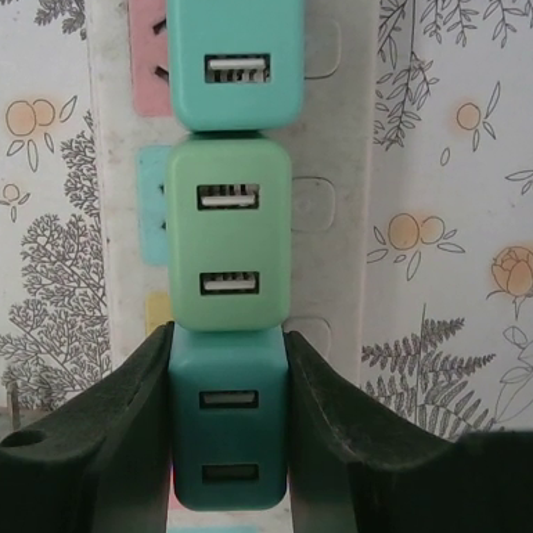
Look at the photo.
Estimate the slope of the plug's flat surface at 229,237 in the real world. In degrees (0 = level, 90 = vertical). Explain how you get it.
Normal (right, down, forward): x=0.09, y=0.29, z=-0.95
Up: x=0.08, y=0.26, z=-0.96
Result: 2°.
